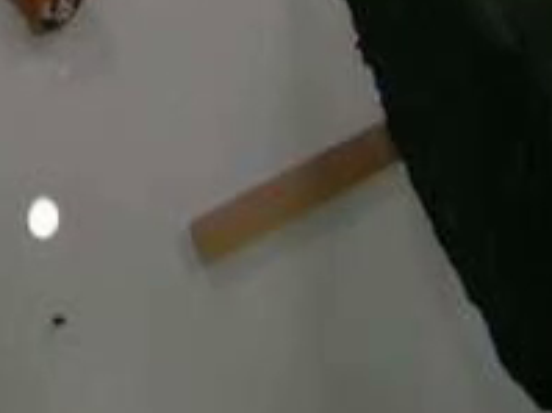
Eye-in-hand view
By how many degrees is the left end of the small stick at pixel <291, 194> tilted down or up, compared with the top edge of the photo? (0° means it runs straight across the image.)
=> down by 29 deg
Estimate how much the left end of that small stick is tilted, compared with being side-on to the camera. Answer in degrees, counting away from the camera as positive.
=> -21
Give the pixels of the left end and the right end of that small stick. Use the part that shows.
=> <195, 247> and <391, 139>
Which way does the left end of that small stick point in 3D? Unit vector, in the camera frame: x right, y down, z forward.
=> x=-0.86, y=0.39, z=-0.34
